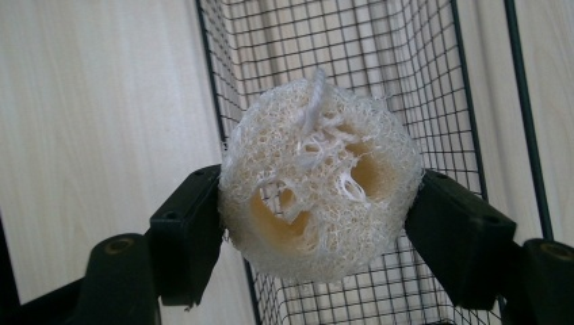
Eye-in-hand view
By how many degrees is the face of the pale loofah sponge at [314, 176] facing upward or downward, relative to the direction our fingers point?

9 degrees up

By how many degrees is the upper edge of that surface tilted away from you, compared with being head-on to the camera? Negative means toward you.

-11

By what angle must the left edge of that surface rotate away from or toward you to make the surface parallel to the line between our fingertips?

turn it 5 degrees away from me

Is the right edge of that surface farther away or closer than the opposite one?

farther away

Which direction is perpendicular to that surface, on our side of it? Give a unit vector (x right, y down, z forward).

[0.10, 0.15, -0.98]

